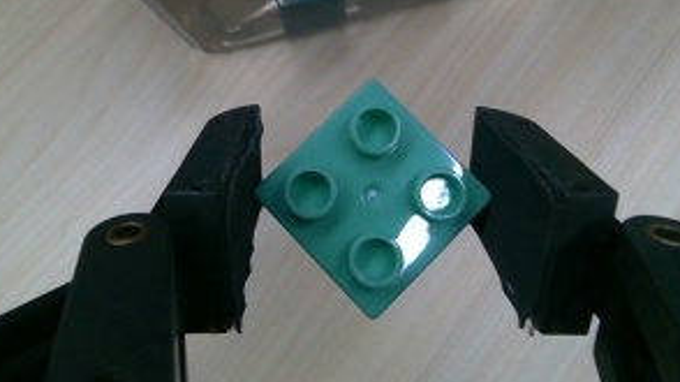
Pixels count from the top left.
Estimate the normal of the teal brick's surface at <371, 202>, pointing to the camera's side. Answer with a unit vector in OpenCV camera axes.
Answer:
x=0.01, y=-0.05, z=-1.00
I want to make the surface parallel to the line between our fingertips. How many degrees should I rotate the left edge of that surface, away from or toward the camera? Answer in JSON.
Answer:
{"turn": "toward", "degrees": 1}
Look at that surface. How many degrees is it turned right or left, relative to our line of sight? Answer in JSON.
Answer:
{"direction": "right", "degrees": 4}
